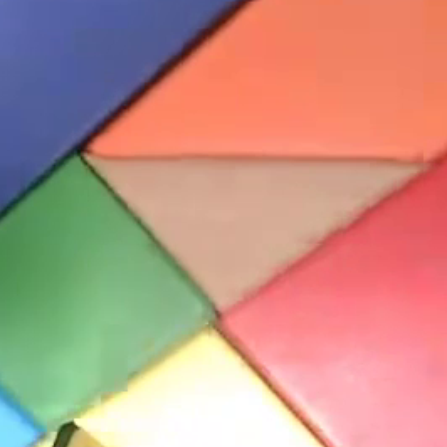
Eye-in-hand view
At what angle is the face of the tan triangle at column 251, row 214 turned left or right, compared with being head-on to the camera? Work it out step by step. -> Normal (right, down, forward): (0.22, 0.31, -0.93)
Result: right by 15°
